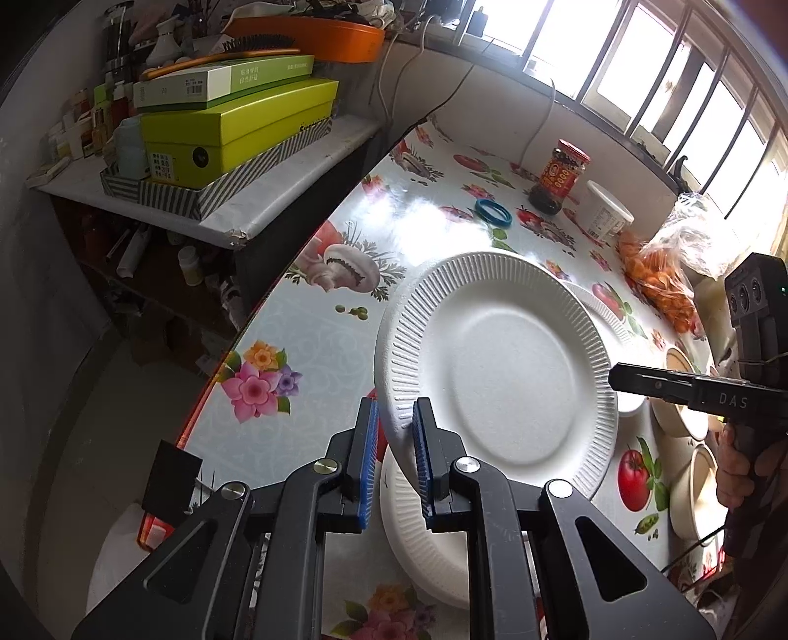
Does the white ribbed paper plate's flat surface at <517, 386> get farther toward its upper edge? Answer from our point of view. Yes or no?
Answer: yes
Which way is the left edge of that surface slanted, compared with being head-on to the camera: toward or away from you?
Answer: toward me
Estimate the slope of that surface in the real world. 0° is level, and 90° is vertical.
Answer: 8 deg
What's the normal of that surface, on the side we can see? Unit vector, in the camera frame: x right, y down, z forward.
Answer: [0.27, -0.47, -0.84]
